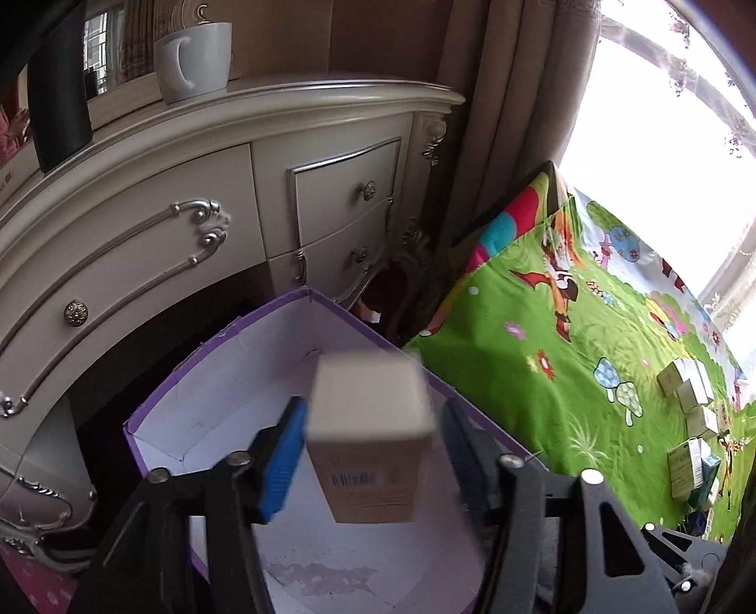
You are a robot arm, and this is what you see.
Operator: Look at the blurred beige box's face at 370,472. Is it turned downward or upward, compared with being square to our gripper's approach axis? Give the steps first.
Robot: Normal (right, down, forward): x=0.02, y=0.43, z=-0.90
Fingers: x=-0.03, y=-0.20, z=0.98
Result: down
